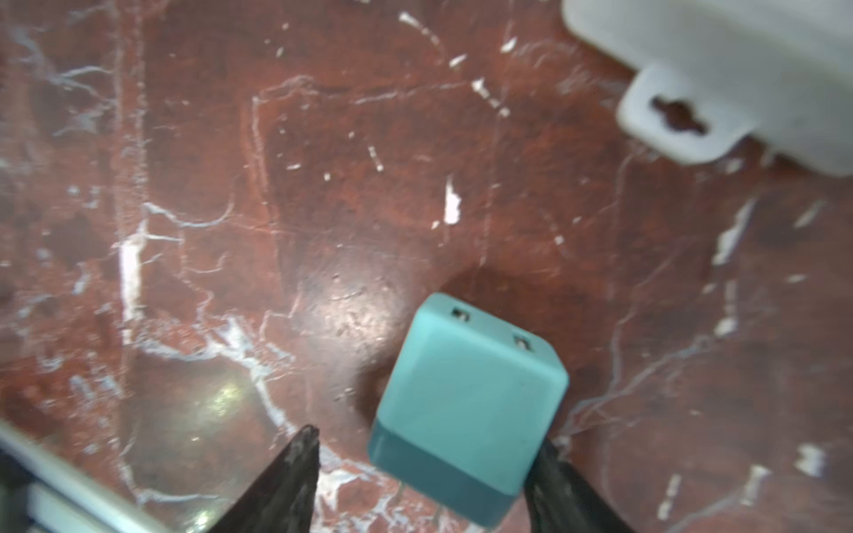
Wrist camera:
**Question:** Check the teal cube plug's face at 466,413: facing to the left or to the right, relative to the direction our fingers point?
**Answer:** left

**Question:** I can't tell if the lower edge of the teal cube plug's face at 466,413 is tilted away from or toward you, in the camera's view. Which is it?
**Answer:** away

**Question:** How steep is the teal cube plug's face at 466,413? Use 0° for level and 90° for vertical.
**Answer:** 5 degrees

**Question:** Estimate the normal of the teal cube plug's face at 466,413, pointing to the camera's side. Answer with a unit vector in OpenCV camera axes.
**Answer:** x=-0.11, y=0.11, z=-0.99

